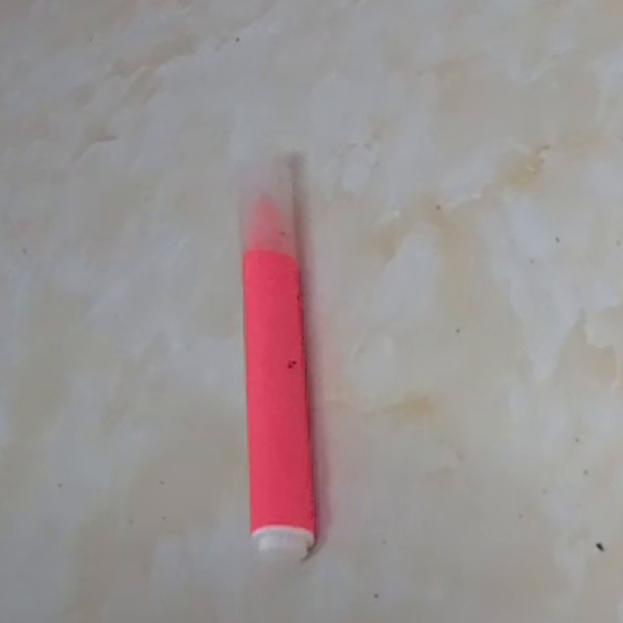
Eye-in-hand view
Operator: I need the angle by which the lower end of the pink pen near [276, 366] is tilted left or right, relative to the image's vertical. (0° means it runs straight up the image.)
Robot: 2 degrees right.
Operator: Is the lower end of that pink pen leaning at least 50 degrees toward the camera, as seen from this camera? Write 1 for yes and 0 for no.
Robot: 0
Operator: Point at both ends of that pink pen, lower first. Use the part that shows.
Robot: [284, 562] and [267, 159]
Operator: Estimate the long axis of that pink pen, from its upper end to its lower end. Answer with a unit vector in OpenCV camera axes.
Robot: [0.00, 0.77, -0.63]
